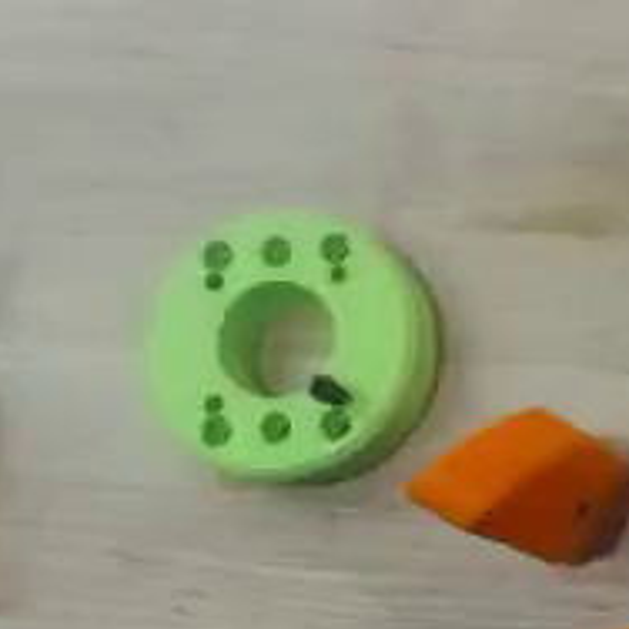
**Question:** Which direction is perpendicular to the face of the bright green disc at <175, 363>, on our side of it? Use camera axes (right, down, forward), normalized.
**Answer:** [-0.45, -0.29, -0.84]

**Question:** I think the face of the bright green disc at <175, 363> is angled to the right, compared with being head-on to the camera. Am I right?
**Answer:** no

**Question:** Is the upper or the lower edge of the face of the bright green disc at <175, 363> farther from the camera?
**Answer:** upper

